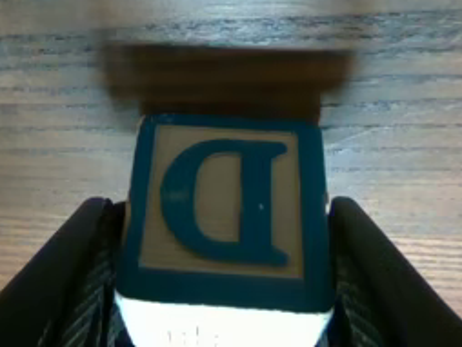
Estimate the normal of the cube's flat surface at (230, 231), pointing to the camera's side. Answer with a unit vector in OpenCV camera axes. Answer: (0.04, -0.36, -0.93)
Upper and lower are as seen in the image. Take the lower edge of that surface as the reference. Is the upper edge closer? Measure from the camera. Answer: nope
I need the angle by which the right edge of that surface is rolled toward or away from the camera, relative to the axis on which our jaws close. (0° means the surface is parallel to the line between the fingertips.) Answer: 0°
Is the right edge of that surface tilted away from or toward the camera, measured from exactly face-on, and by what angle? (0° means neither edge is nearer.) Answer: 2° away
